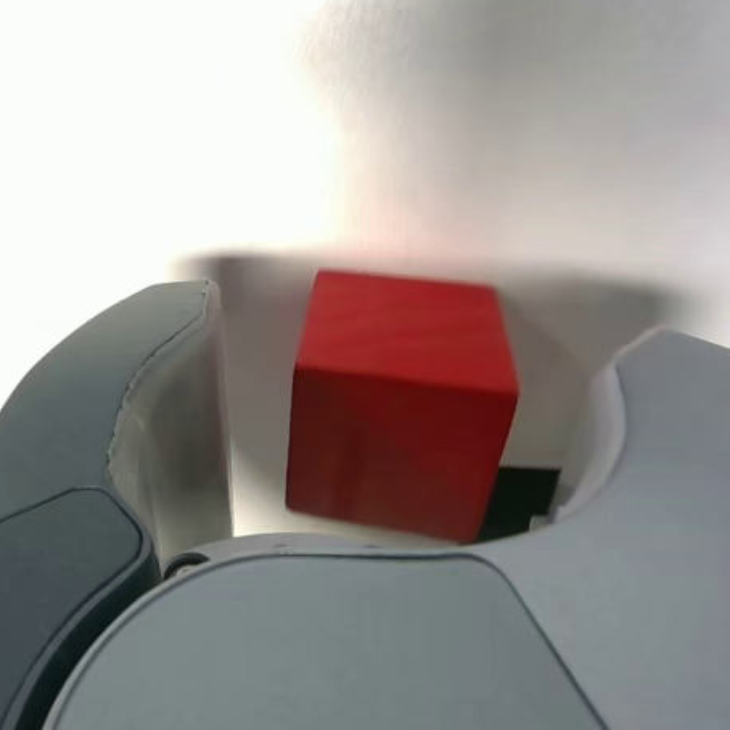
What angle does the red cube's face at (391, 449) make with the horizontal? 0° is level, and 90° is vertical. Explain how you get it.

Normal (right, down, forward): [-0.07, 0.50, -0.86]
Up: [-0.06, 0.57, -0.82]
Result: 4°.

